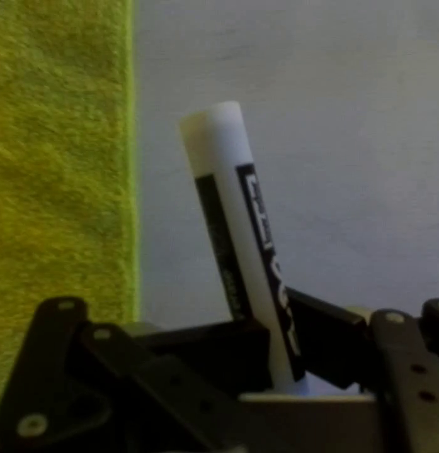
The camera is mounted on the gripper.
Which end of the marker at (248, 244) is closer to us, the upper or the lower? the upper end
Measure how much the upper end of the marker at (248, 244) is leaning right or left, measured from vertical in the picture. 17 degrees left
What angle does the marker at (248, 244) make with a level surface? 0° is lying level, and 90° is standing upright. 2 degrees
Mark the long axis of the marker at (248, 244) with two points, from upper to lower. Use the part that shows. (204, 107) and (293, 388)
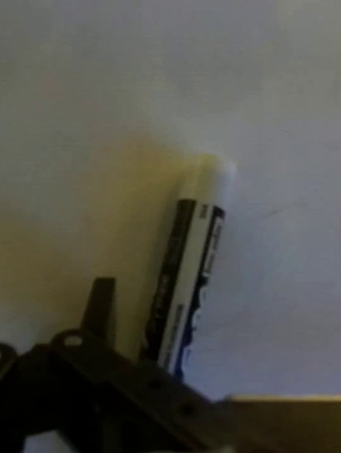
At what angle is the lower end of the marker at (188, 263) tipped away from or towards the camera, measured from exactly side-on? 8 degrees towards the camera
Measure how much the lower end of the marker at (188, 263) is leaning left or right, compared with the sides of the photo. 14 degrees left
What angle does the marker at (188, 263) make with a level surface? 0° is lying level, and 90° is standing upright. 2 degrees
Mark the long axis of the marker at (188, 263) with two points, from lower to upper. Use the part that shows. (160, 373) and (215, 155)
